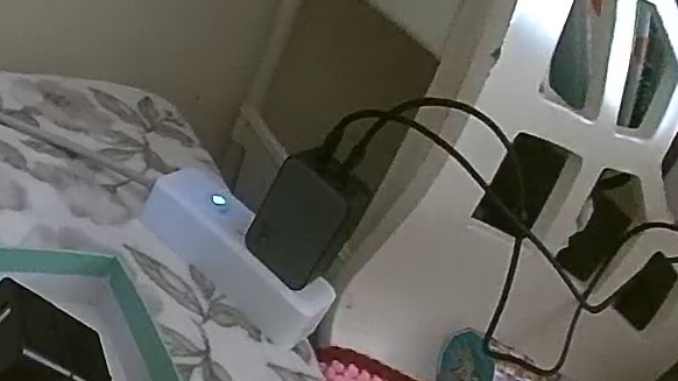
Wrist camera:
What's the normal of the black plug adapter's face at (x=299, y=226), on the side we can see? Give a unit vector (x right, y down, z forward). x=-0.36, y=0.21, z=-0.91
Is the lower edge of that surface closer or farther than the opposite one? farther
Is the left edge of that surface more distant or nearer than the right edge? more distant
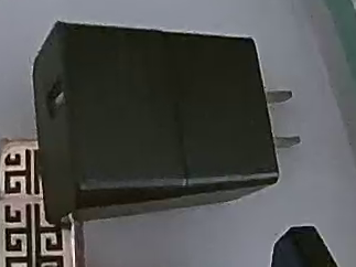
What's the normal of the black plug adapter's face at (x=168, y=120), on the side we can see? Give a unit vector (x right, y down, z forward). x=0.42, y=-0.26, z=-0.87
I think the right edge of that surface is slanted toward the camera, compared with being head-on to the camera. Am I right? no
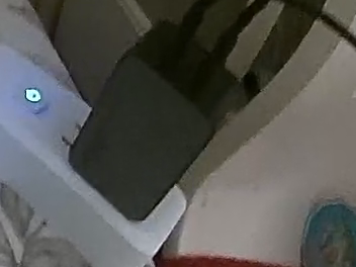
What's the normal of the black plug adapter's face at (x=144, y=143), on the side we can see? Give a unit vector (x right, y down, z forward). x=-0.37, y=0.47, z=-0.80
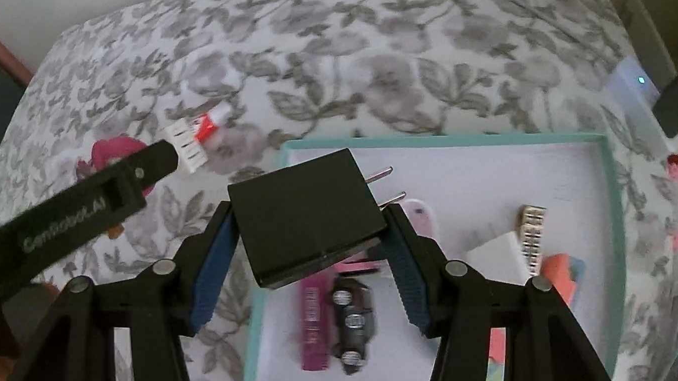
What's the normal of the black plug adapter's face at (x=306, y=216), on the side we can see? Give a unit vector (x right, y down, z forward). x=0.03, y=-0.34, z=-0.94
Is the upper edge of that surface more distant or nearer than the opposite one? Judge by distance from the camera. more distant
